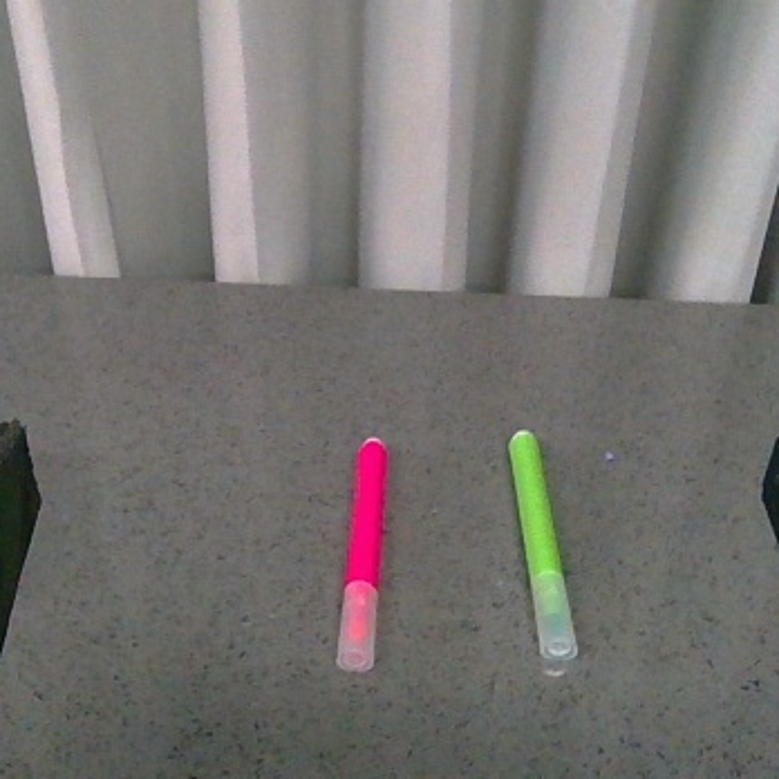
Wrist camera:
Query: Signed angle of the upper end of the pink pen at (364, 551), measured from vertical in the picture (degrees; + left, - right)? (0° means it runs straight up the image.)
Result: -5
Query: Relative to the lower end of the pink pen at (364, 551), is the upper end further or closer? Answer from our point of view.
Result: Further.
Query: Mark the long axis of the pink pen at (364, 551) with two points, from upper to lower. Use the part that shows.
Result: (375, 439) and (353, 671)
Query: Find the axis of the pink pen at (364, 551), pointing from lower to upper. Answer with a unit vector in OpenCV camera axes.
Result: x=0.05, y=-0.64, z=0.77
